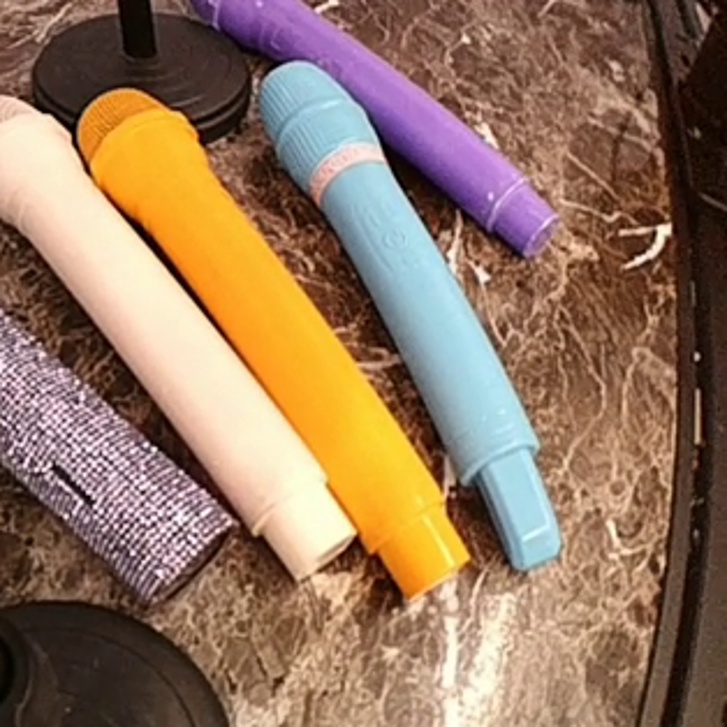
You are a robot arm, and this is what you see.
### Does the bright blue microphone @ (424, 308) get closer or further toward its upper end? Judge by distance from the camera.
Further.

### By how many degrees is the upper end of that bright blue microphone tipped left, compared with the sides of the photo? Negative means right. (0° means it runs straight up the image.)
29

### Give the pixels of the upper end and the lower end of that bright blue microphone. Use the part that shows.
(273, 71) and (543, 564)

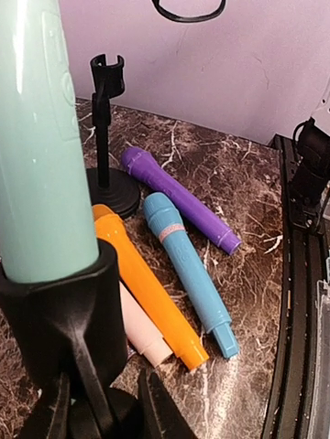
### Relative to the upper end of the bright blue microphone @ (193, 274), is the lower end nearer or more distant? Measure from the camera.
Nearer.

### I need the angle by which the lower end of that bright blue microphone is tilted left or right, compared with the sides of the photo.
27° right.

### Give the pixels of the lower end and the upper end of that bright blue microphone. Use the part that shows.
(233, 356) and (150, 195)

